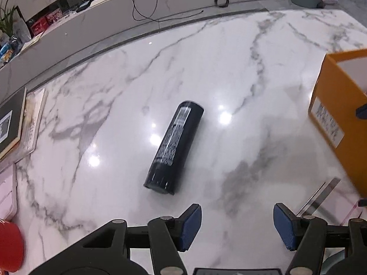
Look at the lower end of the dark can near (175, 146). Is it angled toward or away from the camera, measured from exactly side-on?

Toward

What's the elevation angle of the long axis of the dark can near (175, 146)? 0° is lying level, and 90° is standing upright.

1°

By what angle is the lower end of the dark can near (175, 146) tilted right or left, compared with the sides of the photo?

21° left

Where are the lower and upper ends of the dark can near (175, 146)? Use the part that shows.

(158, 192) and (193, 101)

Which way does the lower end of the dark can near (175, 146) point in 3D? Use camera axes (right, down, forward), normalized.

x=-0.31, y=0.83, z=-0.46

